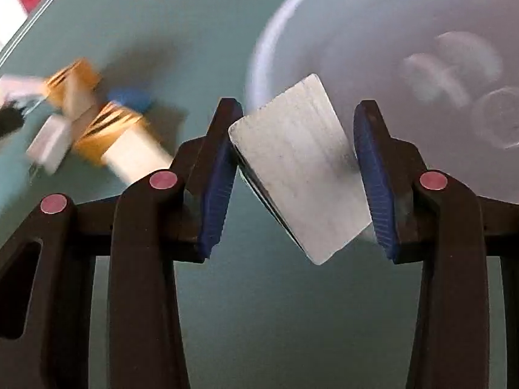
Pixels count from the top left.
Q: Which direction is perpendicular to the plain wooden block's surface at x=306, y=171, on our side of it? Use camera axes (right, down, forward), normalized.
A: x=0.27, y=0.31, z=-0.91
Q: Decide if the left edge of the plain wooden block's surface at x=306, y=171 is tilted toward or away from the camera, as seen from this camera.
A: toward
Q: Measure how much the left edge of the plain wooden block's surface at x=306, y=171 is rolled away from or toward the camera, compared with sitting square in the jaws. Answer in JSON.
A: {"direction": "toward", "degrees": 21}
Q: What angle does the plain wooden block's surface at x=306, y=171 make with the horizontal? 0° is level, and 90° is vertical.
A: 57 deg
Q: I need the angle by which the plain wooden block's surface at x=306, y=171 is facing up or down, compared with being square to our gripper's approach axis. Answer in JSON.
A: {"direction": "up", "degrees": 24}
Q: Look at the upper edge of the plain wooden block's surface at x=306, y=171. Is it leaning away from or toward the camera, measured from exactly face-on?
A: toward
